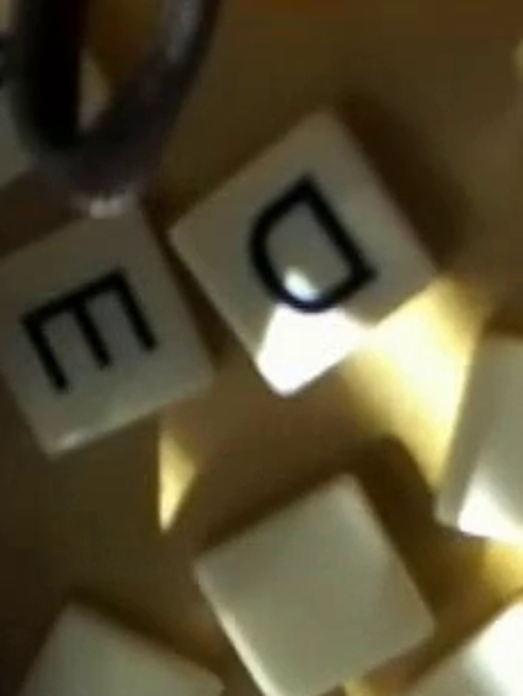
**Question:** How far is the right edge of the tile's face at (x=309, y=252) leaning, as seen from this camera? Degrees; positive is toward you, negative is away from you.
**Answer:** 2

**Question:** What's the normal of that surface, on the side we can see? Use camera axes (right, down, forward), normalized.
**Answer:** [-0.05, 0.10, -0.99]

